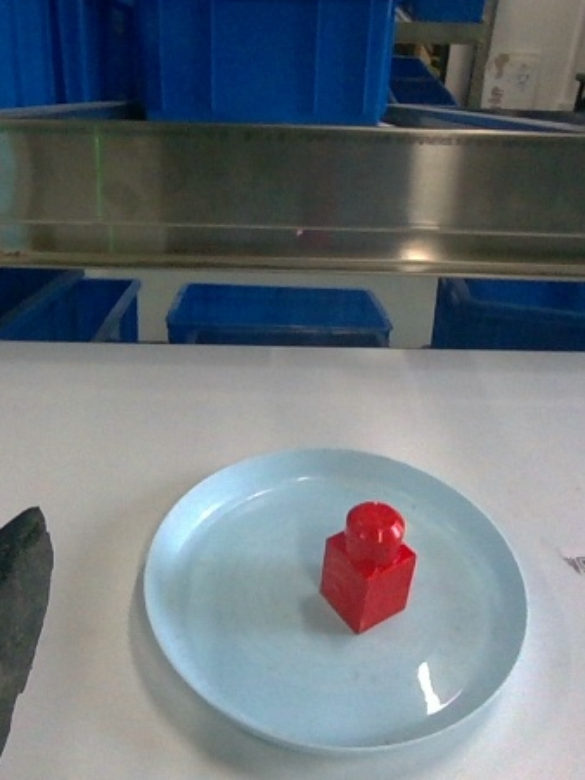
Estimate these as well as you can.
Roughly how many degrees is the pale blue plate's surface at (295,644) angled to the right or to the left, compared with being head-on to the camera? To the right by 2 degrees.
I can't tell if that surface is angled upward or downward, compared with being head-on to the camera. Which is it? Upward.
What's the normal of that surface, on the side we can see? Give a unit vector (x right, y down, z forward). x=0.02, y=-0.83, z=-0.55
